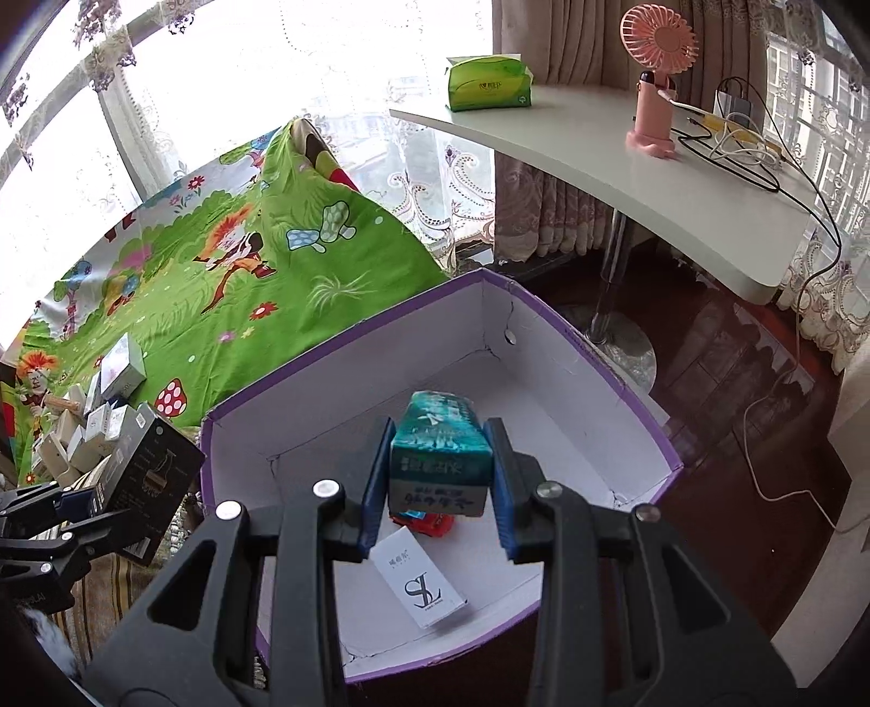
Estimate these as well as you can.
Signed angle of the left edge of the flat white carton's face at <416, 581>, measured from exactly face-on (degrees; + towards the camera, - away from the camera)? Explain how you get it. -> Normal (right, down, forward): [-0.15, -0.60, -0.78]
Result: -12
